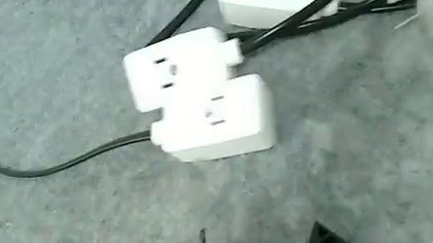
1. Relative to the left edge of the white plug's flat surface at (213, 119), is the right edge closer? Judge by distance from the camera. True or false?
True
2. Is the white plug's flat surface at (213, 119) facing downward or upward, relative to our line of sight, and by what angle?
Up by 27°
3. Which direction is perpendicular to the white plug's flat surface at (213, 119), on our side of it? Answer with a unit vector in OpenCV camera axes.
(-0.48, -0.40, -0.78)
